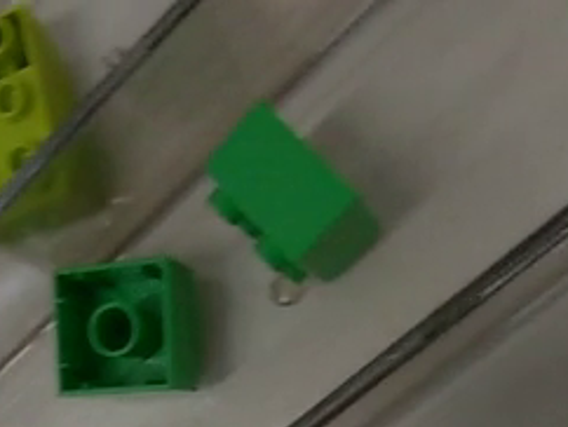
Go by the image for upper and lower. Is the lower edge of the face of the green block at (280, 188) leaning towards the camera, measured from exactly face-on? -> yes
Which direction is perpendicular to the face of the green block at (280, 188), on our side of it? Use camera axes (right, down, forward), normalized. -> (-0.24, -0.23, -0.94)
